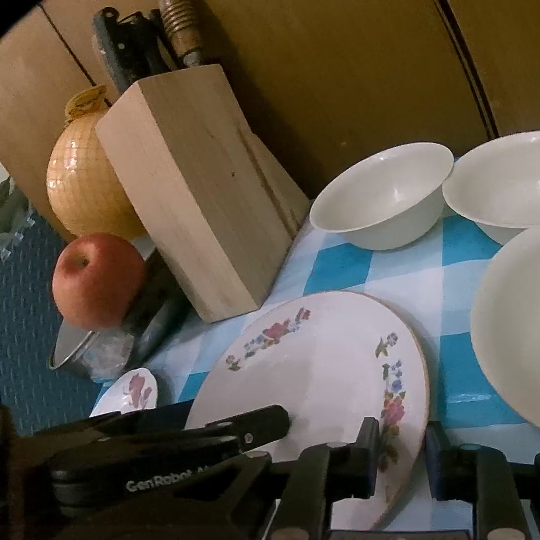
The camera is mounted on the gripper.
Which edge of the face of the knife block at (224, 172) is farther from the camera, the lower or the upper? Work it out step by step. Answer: Normal (right, down, forward): x=0.75, y=-0.22, z=-0.62
Result: the upper edge
